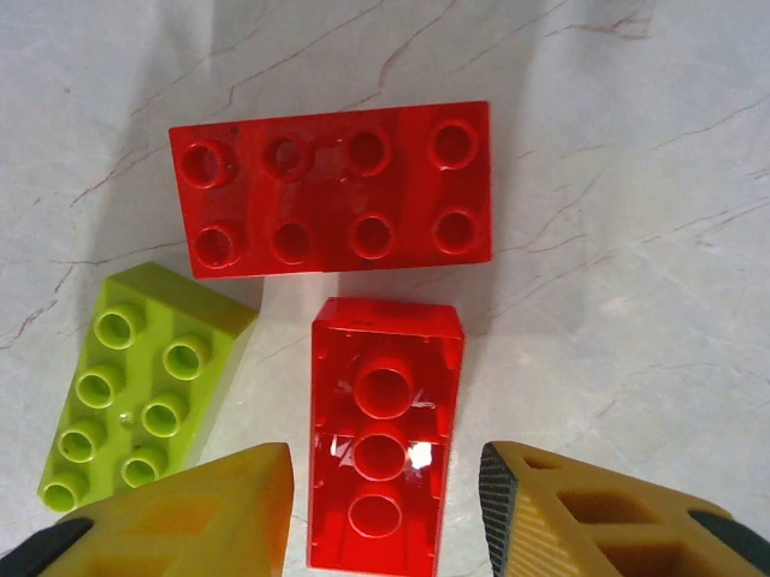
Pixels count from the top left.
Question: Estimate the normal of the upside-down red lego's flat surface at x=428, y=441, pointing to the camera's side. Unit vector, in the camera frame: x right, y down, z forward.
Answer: [-0.04, 0.27, -0.96]

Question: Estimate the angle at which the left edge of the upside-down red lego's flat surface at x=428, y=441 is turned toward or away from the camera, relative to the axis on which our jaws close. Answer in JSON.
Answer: {"direction": "away", "degrees": 3}

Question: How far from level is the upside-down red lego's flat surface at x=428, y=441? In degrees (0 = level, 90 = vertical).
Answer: 1°

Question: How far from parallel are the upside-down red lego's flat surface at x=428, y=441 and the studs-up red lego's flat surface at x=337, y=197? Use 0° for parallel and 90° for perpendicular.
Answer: 1°

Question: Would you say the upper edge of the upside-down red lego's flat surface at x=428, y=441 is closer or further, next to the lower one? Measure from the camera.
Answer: Closer

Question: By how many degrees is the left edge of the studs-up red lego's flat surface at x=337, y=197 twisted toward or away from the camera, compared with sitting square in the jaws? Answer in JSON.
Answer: {"direction": "away", "degrees": 4}

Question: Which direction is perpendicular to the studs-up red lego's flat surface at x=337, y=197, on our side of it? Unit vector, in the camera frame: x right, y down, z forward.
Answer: [-0.06, 0.25, -0.97]

